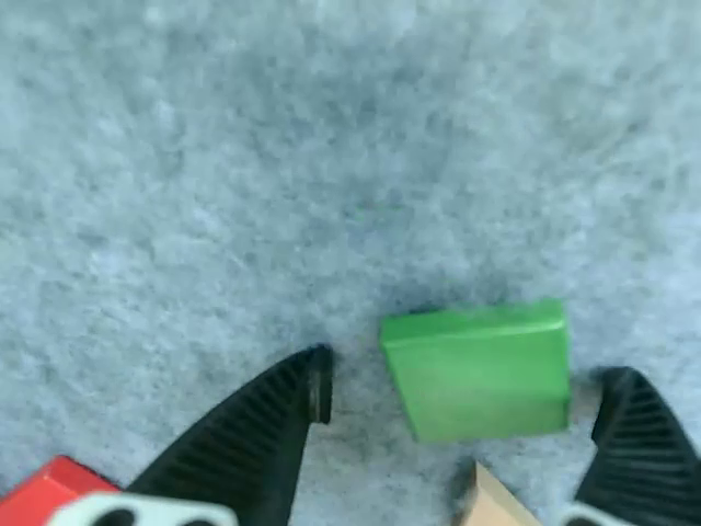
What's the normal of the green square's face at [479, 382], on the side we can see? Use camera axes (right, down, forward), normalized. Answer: (-0.12, 0.58, -0.80)
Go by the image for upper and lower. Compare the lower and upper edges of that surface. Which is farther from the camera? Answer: The lower edge
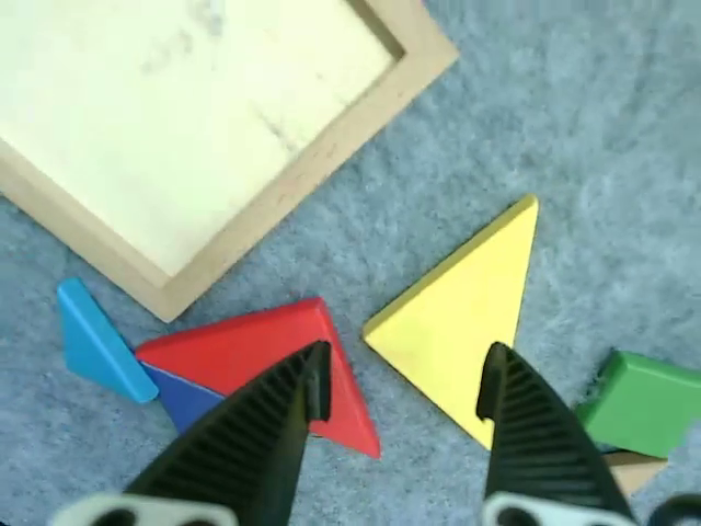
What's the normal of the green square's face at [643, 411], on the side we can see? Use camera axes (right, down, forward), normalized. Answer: (-0.07, 0.44, -0.90)
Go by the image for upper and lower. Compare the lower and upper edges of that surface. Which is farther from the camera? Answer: The lower edge
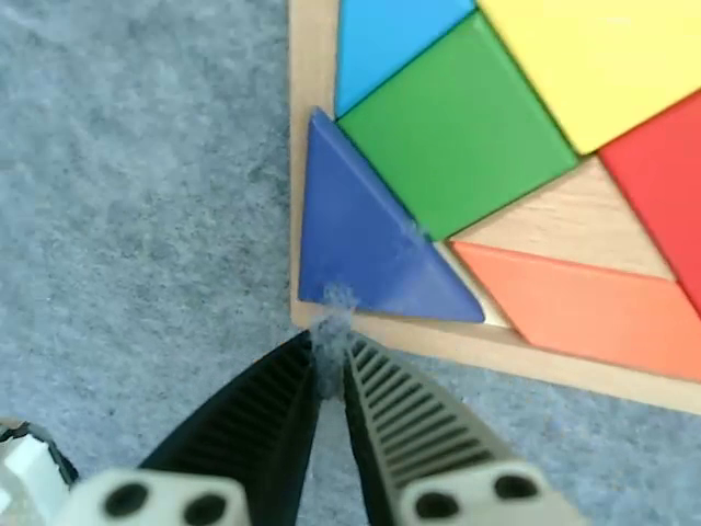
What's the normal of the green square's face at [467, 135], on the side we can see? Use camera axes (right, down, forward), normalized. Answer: (-0.22, 0.51, -0.83)
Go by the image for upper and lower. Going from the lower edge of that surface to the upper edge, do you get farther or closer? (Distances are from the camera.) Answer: Closer
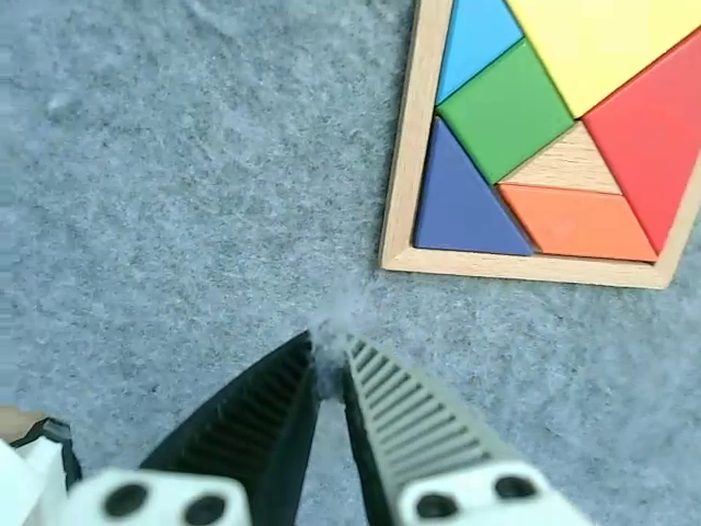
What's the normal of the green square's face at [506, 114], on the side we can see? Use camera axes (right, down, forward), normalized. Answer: (0.08, 0.38, -0.92)
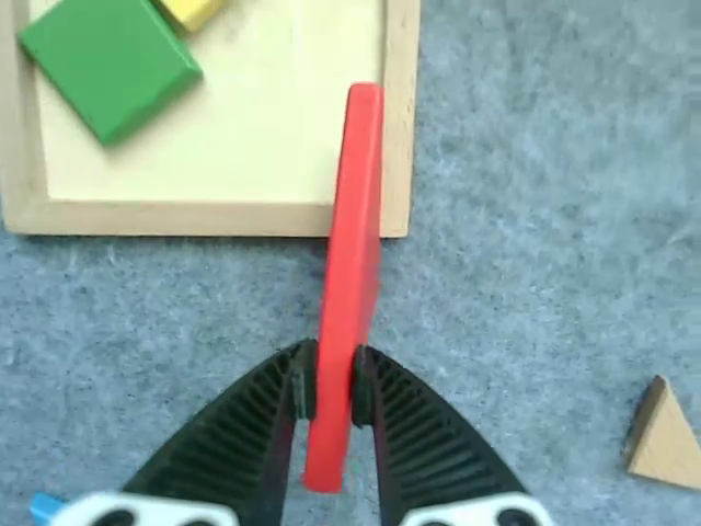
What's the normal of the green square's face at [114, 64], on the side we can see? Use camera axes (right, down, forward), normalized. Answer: (-0.01, 0.21, -0.98)
